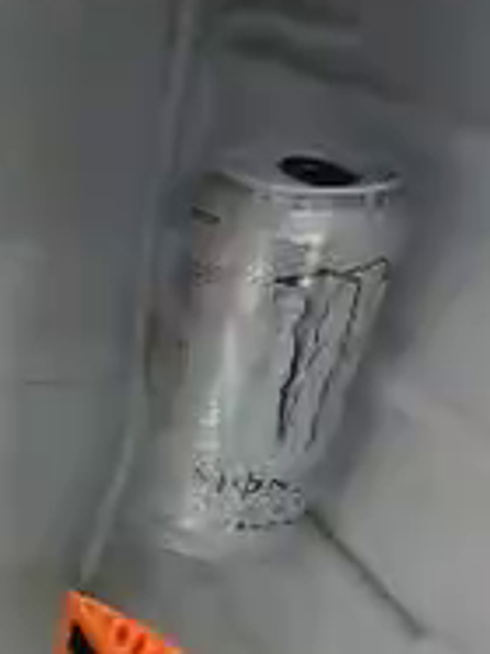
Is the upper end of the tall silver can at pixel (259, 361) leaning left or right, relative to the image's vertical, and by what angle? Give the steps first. Ends: upper (328, 149); lower (195, 554)
Result: 18° right.
